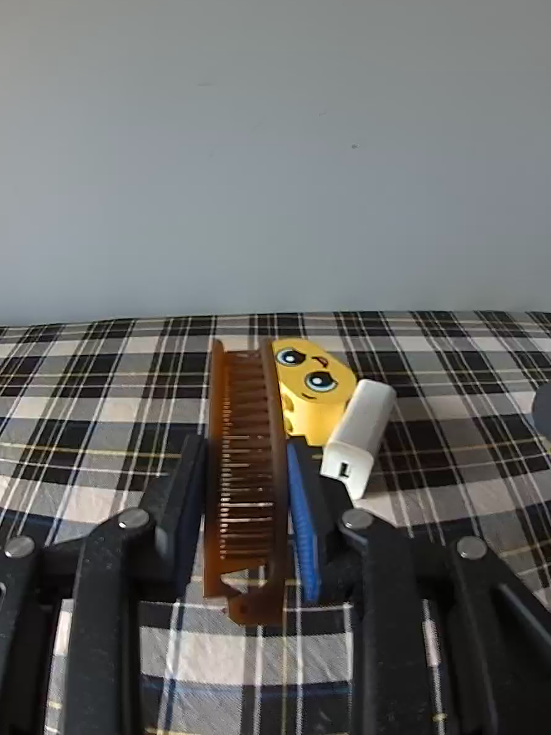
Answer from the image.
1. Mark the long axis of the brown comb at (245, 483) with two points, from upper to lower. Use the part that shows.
(248, 340) and (243, 625)
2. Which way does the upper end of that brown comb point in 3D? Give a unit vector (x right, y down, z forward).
(-0.03, -0.82, 0.57)
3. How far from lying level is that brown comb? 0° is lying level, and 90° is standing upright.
18°
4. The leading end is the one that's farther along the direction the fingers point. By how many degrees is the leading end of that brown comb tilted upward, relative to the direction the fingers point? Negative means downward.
38
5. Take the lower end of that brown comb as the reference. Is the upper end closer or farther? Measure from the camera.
farther
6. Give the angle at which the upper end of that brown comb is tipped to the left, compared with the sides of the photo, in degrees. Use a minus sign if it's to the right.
-1
